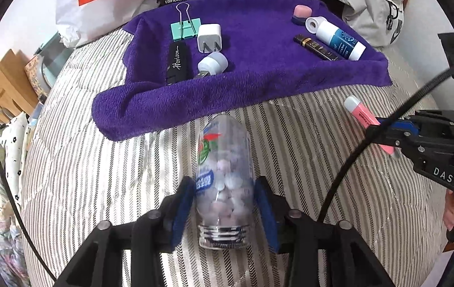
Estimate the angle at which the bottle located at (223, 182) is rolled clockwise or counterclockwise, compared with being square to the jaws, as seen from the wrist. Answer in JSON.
{"direction": "counterclockwise", "degrees": 1}
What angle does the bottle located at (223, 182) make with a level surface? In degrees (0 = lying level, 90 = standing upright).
8°
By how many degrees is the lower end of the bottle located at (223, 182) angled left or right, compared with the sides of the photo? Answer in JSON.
{"direction": "none", "degrees": 0}
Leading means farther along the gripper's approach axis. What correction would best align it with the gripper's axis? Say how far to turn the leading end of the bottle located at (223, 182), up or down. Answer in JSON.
{"turn": "down", "degrees": 55}
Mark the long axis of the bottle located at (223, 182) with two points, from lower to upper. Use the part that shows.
(224, 249) and (223, 114)
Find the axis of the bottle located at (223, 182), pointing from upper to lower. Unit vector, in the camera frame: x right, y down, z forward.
(0.01, 0.95, -0.30)
